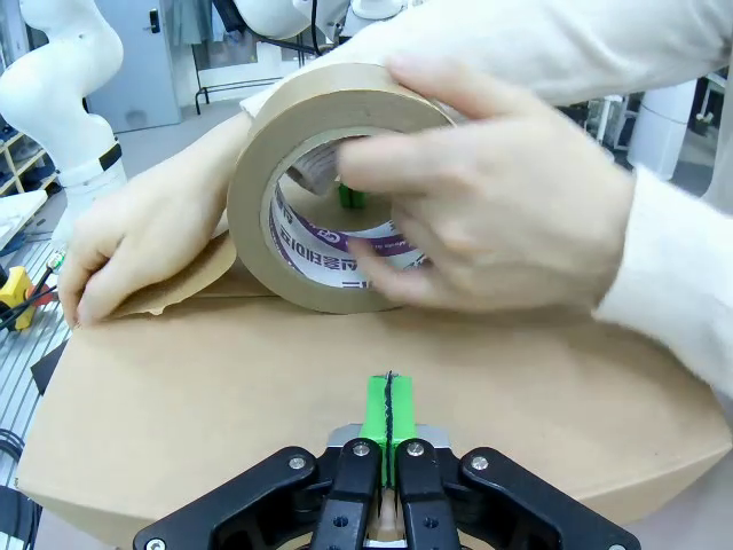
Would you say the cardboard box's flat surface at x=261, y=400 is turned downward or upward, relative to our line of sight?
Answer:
Up.
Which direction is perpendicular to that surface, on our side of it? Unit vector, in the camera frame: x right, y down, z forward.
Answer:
[-0.02, -0.77, -0.64]
